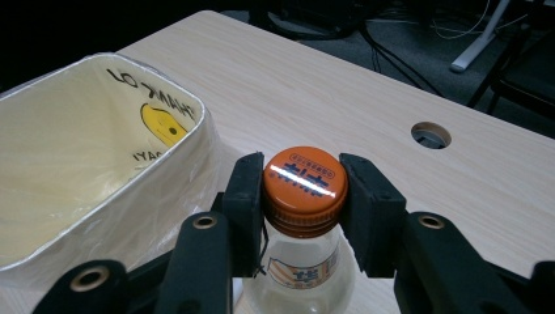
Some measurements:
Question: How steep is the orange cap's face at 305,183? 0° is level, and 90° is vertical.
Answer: 6 degrees

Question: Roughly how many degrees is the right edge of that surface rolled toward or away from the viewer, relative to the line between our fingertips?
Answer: 0 degrees

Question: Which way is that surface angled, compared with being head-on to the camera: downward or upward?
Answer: Up

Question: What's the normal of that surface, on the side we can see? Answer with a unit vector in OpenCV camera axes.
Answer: [0.00, -0.70, -0.71]

